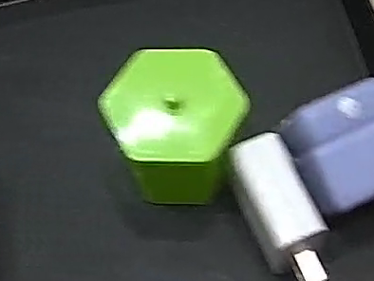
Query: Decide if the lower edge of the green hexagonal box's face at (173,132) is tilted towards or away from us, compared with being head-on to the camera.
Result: towards us
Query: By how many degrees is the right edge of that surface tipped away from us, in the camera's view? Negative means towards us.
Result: -5
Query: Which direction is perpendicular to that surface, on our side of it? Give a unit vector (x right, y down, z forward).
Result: x=-0.05, y=-0.45, z=-0.89
